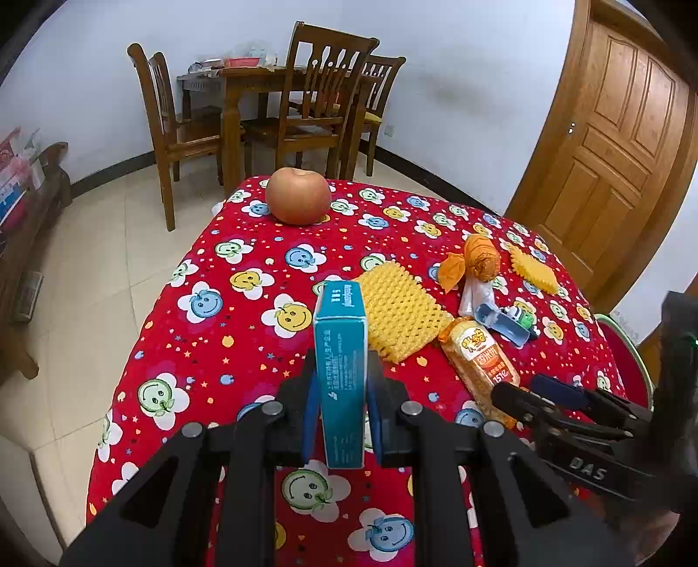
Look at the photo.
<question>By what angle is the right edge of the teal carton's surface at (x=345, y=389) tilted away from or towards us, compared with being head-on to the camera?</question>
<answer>1 degree towards</answer>
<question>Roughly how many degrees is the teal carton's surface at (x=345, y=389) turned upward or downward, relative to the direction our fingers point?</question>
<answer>1 degree down</answer>
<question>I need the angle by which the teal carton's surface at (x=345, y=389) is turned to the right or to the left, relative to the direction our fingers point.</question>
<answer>1 degree left</answer>
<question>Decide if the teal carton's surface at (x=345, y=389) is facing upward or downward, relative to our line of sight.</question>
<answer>Down</answer>
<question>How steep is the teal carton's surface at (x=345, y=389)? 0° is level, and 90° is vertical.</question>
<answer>61 degrees</answer>
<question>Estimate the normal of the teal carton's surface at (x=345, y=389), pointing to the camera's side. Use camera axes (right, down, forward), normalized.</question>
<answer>(0.00, 0.26, -0.97)</answer>
